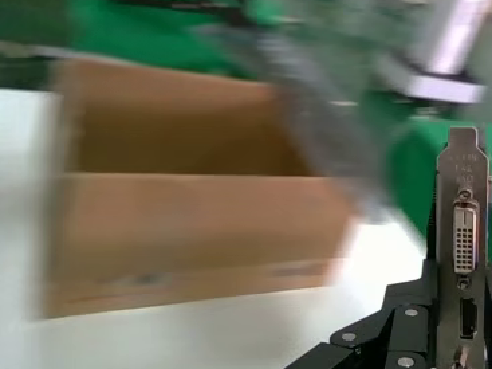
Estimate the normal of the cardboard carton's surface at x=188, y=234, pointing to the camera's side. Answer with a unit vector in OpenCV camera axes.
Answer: [0.26, 0.60, -0.75]
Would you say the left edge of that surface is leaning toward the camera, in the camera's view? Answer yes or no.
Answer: yes
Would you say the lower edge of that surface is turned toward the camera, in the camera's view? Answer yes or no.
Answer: no
